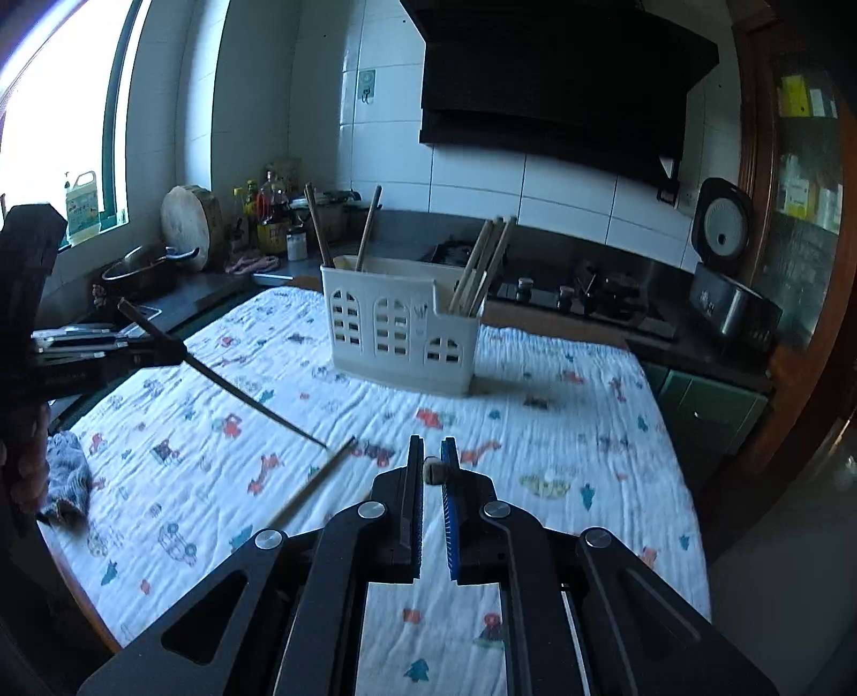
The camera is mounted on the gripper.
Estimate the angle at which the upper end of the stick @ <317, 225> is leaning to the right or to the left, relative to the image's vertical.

15 degrees left

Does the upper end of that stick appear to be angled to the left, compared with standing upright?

Yep

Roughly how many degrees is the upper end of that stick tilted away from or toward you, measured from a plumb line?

14 degrees away

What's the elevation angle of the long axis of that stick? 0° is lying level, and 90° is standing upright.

71 degrees

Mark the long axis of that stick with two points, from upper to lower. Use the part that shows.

<306, 182> and <329, 268>

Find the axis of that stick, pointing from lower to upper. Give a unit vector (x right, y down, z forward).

[-0.23, -0.91, -0.34]

